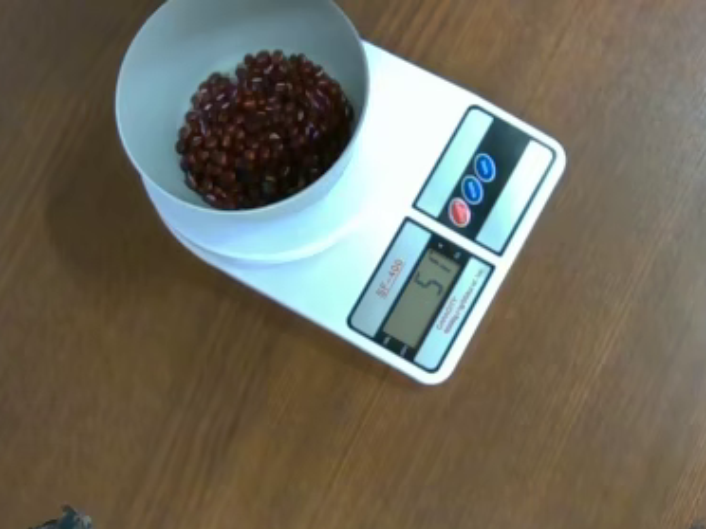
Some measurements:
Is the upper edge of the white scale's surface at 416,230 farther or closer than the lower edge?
farther
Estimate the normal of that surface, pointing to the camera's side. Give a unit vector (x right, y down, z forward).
x=-0.03, y=-0.20, z=-0.98
